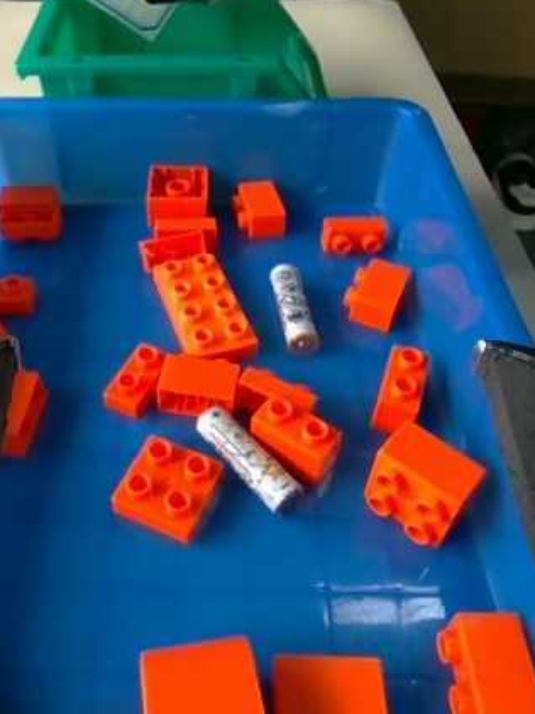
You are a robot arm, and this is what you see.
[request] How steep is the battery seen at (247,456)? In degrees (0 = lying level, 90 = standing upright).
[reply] 3°.
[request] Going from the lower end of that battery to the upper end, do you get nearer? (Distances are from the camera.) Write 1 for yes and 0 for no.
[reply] 0
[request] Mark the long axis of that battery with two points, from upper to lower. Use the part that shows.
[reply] (205,411) and (290,504)
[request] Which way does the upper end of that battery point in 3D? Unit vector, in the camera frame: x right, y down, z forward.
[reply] [-0.65, -0.62, 0.44]
